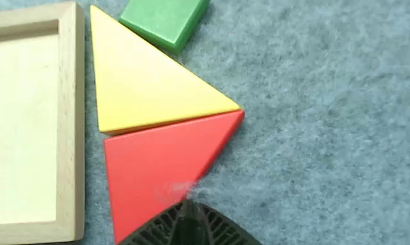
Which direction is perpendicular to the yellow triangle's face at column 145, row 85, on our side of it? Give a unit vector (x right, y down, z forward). x=-0.16, y=-0.26, z=-0.95
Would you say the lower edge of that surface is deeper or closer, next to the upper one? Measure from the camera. closer
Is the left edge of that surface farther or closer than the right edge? farther
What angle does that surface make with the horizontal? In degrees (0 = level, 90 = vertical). 3°
